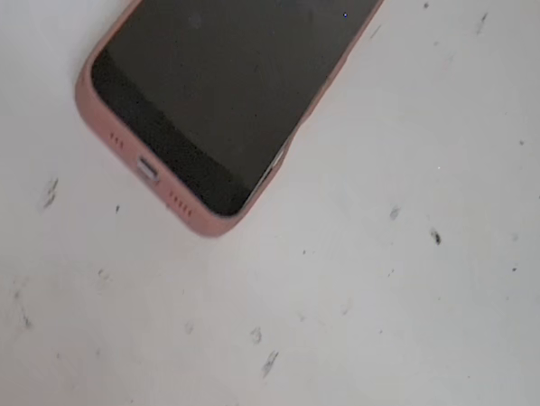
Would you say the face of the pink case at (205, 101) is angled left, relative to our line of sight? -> no
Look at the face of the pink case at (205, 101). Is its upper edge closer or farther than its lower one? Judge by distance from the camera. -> farther
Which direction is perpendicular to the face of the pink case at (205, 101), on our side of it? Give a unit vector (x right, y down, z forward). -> (0.60, -0.45, -0.66)
